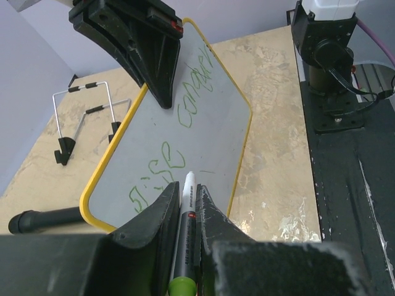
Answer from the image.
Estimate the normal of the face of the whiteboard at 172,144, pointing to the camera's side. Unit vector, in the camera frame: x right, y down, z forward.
(0.77, -0.11, -0.63)

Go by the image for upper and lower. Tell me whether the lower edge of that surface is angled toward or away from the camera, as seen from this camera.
Toward

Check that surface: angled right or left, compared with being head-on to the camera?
Right

